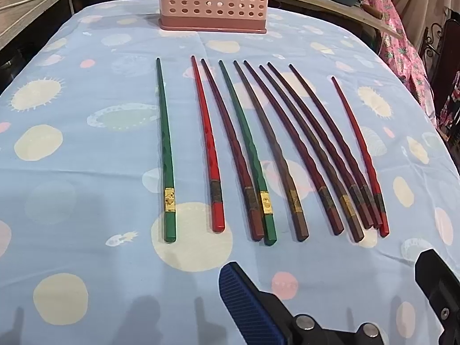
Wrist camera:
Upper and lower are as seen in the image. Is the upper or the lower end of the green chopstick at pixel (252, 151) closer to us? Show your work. Ends: lower (272, 244); upper (219, 61)
Axis, upper to lower (right, down, forward): (0.14, 0.76, -0.63)
Result: The lower end.
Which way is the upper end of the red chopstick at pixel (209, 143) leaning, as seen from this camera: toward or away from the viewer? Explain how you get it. Ends: upper (192, 55); lower (219, 232)
Axis, lower to upper (right, down, forward): (-0.13, -0.77, 0.63)
Result: Away from the viewer.
